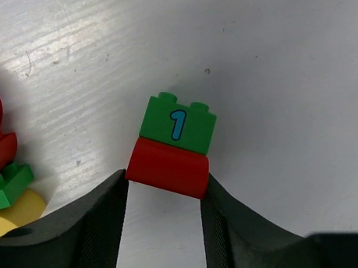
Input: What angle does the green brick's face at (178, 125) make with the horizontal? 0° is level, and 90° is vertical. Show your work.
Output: Normal (right, down, forward): x=0.13, y=-0.15, z=-0.98
Up: x=0.09, y=0.30, z=-0.95
Result: 26 deg
